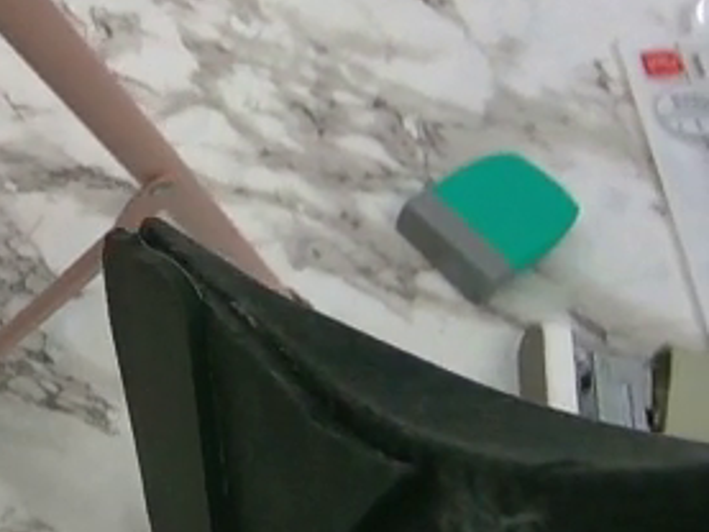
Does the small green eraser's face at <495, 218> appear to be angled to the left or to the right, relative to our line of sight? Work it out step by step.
Normal (right, down, forward): [0.21, -0.45, -0.87]
Result: to the right

